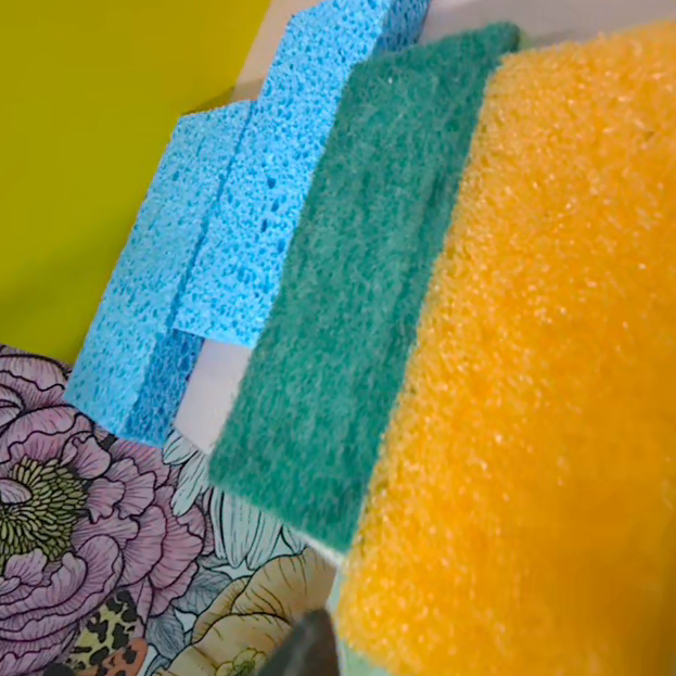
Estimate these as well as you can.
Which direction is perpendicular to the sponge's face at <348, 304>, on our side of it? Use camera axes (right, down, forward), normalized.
(-0.80, -0.29, -0.52)
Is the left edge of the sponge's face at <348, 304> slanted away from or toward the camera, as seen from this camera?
Away from the camera
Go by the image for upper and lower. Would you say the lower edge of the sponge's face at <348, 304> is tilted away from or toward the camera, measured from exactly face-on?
Toward the camera
